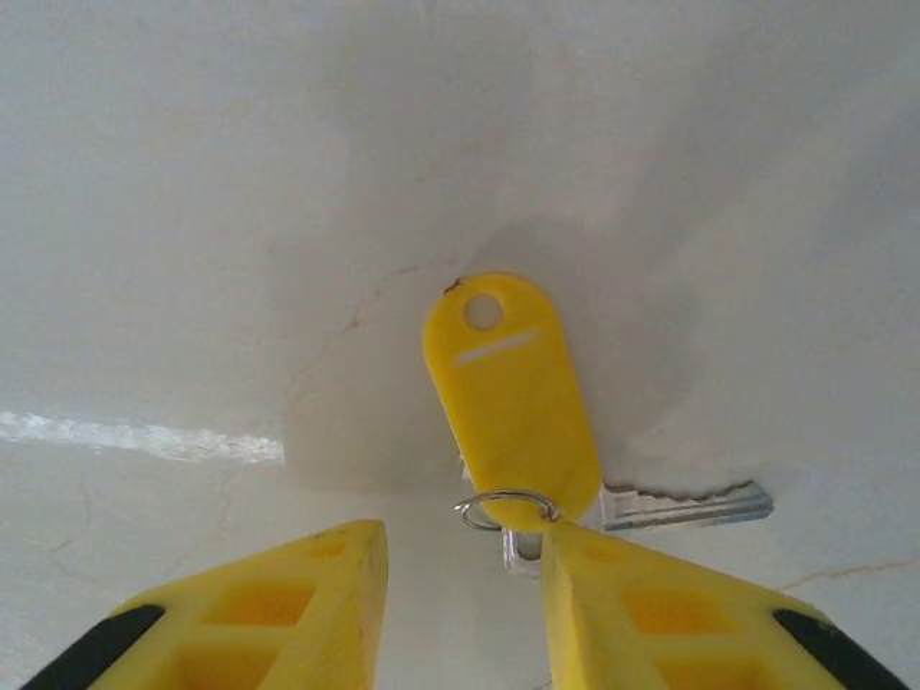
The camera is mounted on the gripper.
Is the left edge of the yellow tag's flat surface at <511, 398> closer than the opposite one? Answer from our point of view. Yes
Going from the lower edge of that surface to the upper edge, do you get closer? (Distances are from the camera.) Yes
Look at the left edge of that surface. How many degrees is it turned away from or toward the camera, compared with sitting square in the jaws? 6° toward the camera
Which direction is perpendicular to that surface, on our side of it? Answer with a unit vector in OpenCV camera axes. x=0.09, y=0.27, z=-0.96
